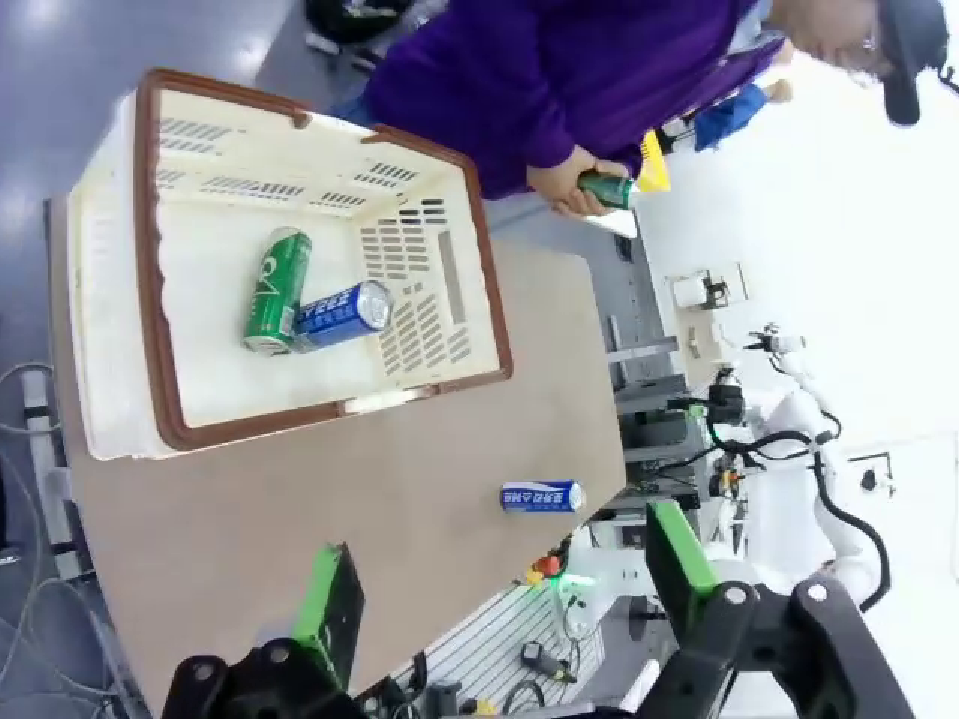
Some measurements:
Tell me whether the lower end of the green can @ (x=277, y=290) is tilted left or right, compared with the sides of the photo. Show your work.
Ends: lower (x=263, y=353); upper (x=293, y=227)
Result: left
